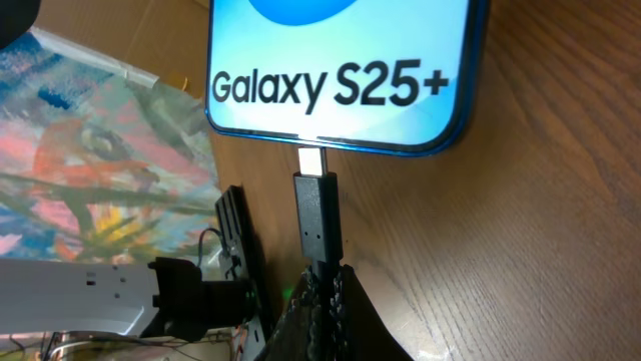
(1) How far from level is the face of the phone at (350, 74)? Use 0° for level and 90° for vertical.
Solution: 16 degrees
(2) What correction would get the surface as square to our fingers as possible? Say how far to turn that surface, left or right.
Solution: turn it right by 38 degrees
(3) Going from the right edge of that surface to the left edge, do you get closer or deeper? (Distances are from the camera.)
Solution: deeper
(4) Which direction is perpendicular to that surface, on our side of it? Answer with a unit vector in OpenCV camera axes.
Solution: (-0.58, 0.02, -0.81)
